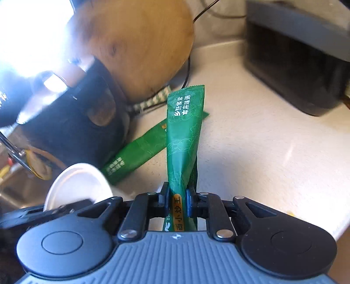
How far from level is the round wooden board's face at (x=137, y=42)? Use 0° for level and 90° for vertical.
69°.
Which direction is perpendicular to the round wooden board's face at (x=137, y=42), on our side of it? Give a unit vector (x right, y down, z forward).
(0.01, 0.48, -0.87)
